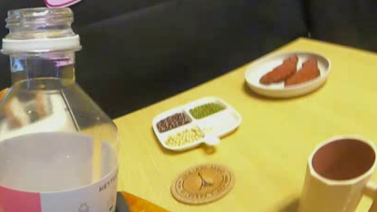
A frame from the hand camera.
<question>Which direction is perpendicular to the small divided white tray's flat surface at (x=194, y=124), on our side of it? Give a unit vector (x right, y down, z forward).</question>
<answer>[-0.15, -0.87, -0.46]</answer>
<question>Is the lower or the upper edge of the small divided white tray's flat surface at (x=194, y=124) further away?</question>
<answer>The upper edge.</answer>
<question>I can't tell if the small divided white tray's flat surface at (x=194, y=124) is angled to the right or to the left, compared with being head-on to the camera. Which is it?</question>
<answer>To the left.</answer>
